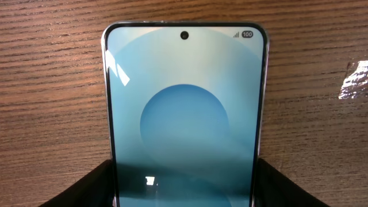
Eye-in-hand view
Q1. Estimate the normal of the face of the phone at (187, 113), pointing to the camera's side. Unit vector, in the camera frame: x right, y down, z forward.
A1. (0.00, 0.16, -0.99)

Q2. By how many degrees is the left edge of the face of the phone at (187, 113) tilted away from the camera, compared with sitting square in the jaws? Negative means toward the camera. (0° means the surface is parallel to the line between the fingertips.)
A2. 0

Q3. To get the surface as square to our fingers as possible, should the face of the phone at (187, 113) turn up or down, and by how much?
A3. turn it 17° down

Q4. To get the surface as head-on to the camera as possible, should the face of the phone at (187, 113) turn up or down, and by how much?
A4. turn it 12° up

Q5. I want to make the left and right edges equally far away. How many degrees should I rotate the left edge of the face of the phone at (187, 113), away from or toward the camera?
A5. turn it 1° away from the camera

